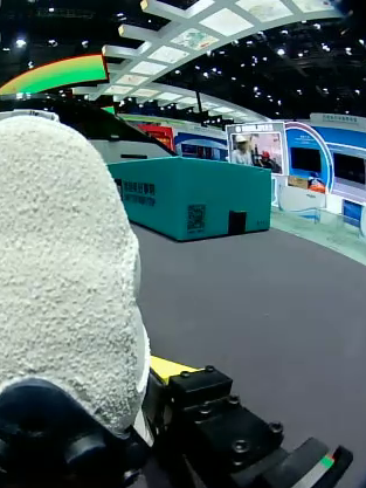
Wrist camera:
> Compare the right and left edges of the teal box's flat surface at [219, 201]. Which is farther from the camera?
Right.
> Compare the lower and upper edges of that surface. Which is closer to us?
Upper.
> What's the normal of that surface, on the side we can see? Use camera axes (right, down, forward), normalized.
(0.61, 0.26, -0.75)
